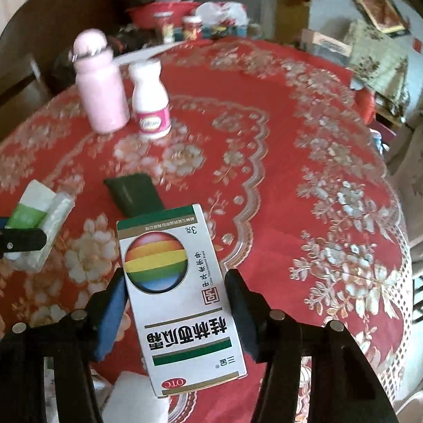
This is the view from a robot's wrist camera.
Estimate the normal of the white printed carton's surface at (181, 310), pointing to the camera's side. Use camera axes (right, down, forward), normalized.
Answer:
[0.13, -0.37, -0.92]
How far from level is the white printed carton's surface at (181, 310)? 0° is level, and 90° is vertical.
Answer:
14 degrees
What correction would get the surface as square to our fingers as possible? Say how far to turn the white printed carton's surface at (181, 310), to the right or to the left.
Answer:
turn it right by 3 degrees
